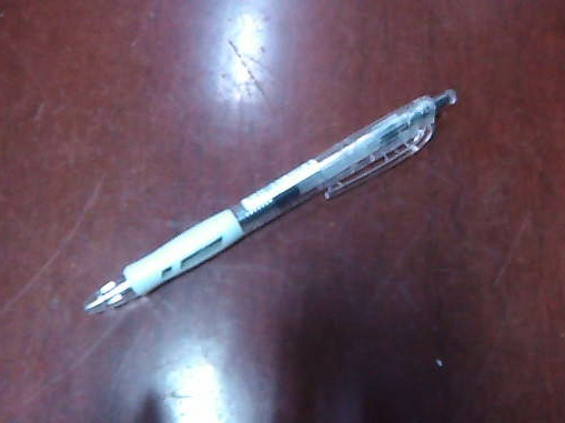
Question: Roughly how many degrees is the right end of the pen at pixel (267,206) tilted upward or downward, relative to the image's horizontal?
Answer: Up by 29°

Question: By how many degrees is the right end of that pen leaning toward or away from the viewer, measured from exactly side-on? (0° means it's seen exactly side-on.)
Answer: Away by 11°

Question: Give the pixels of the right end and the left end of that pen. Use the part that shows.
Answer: (459,101) and (83,306)

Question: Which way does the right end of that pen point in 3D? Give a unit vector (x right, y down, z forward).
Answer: x=0.86, y=-0.47, z=0.19

